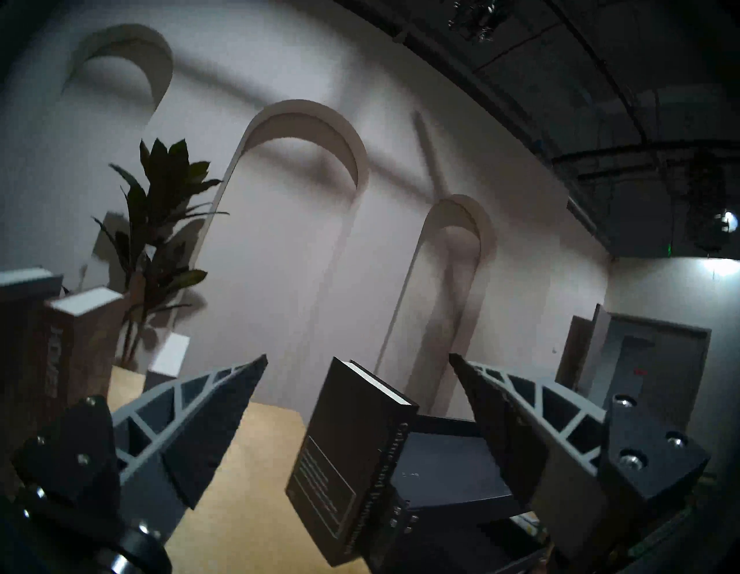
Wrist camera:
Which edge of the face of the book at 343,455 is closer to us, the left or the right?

right

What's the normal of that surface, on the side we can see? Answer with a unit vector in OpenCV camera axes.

x=-0.73, y=-0.31, z=-0.61

